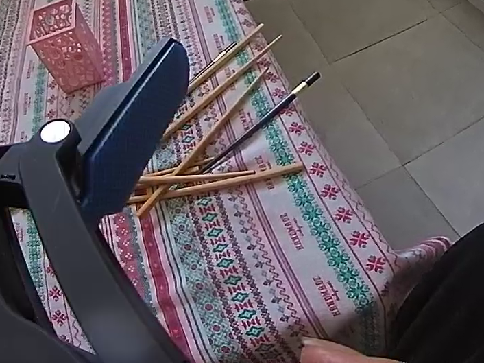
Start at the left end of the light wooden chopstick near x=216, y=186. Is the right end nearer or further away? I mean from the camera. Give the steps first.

Ends: right x=304, y=164; left x=128, y=200
Axis, left to right (right, down, forward): [0.95, -0.26, -0.16]
Result: nearer

